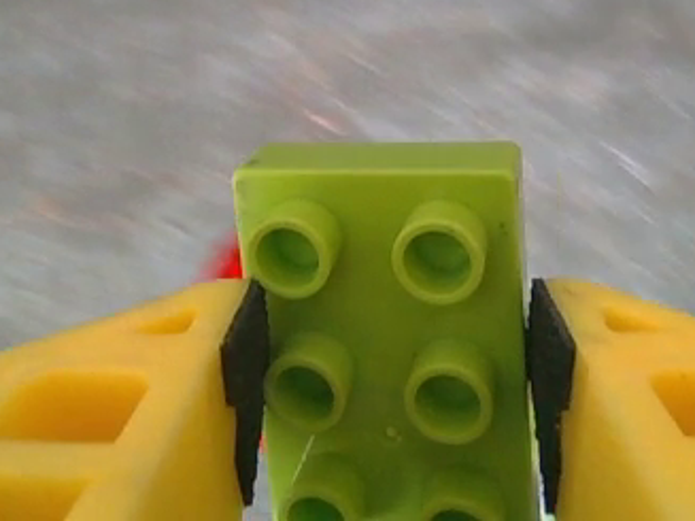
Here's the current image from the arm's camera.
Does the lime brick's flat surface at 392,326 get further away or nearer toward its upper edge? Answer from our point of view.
nearer

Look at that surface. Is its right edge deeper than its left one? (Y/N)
N

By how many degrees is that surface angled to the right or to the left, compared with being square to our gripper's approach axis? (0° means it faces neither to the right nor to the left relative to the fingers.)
left by 11 deg

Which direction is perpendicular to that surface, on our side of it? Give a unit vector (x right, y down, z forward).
[-0.23, 0.42, -0.88]

